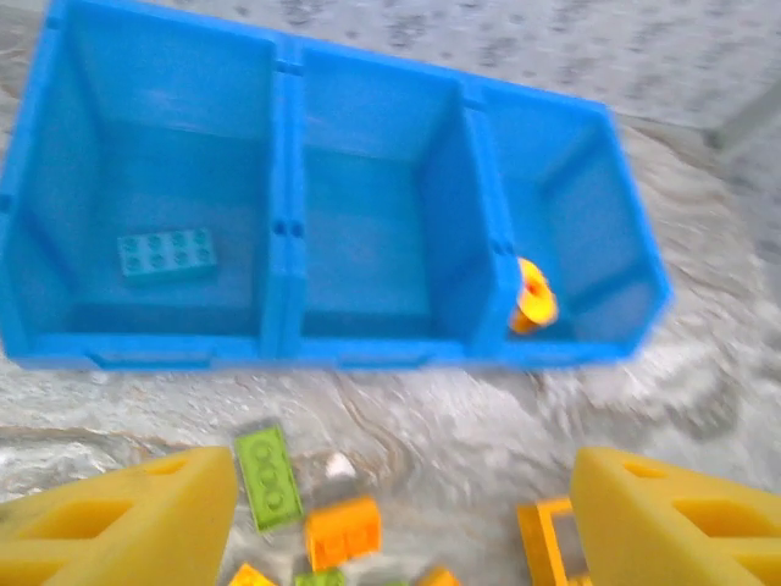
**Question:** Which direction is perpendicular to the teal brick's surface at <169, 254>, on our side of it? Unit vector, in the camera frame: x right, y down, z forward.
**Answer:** [0.32, -0.35, -0.88]

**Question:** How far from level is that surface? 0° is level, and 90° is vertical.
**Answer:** 2 deg

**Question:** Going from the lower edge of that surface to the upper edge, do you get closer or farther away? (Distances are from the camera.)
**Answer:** farther away

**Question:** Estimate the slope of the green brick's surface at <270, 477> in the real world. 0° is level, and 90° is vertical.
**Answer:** 2 deg

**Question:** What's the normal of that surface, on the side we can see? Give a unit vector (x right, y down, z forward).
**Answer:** [0.29, -0.38, -0.88]

